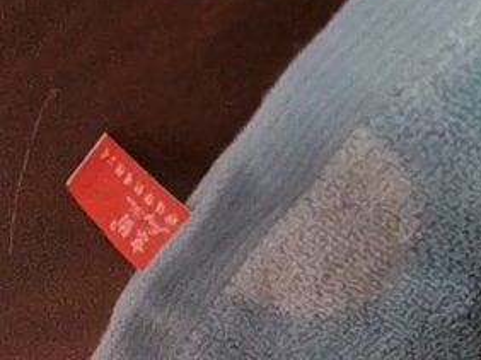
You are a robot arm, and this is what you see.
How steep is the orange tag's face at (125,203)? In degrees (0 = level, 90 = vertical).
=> 31 degrees
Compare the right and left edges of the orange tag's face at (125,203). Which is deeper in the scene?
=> the left edge
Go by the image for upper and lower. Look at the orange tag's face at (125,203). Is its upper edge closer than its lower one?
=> no
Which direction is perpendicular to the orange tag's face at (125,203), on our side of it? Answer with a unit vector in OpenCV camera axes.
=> (-0.64, -0.17, -0.75)
